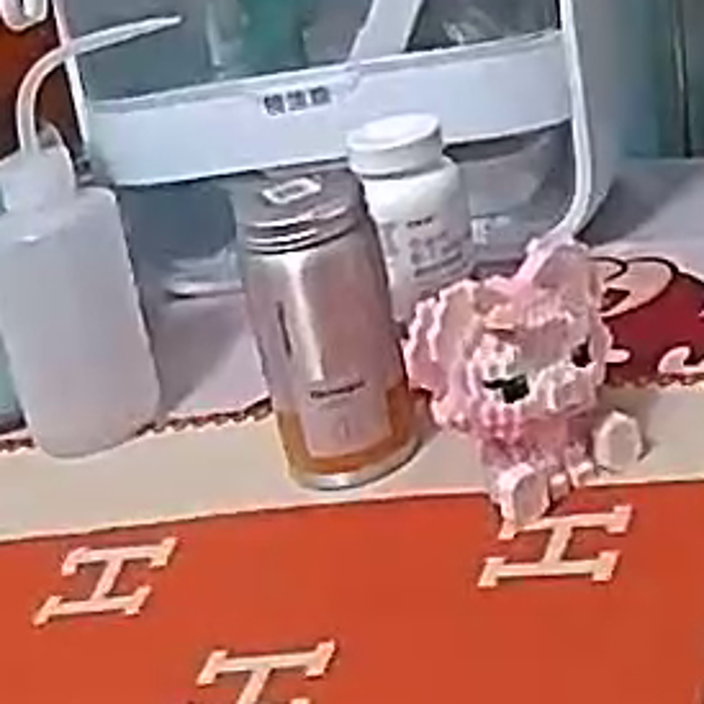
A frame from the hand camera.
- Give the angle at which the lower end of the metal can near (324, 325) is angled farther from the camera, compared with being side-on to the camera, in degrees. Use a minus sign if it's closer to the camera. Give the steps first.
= Ends: lower (359, 483); upper (293, 167)
Axis, upper to lower (right, down, forward): (0.21, 0.91, 0.35)
Result: 20
